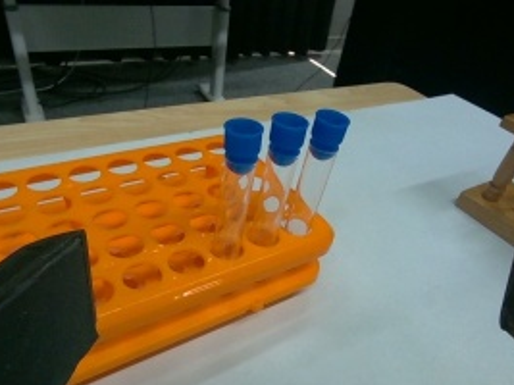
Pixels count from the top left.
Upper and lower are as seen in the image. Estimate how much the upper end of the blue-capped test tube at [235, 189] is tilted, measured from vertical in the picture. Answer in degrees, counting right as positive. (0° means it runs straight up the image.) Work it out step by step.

Ends: upper [245, 118]; lower [226, 259]
Result: 8

